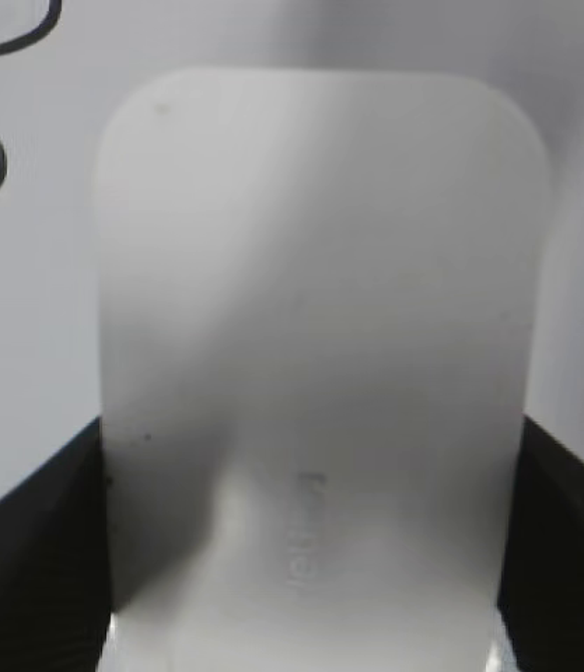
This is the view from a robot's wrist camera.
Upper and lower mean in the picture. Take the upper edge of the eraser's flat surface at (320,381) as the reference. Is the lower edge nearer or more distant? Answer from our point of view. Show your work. Normal (right, down, forward): (-0.03, 0.19, -0.98)
Result: More distant
